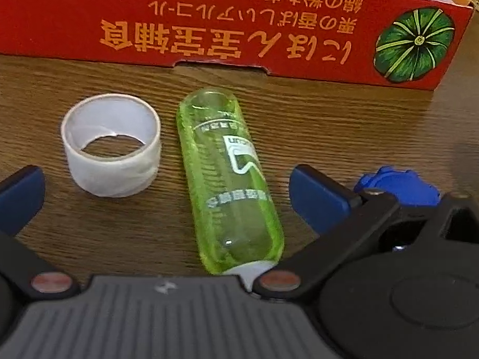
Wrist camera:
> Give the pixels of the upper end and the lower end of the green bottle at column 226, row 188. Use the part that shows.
column 197, row 90 and column 253, row 286
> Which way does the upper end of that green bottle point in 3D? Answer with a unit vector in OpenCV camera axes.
x=-0.26, y=-0.82, z=0.51
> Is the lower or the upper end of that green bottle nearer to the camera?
Lower.
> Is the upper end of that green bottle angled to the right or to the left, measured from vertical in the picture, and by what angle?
16 deg left.
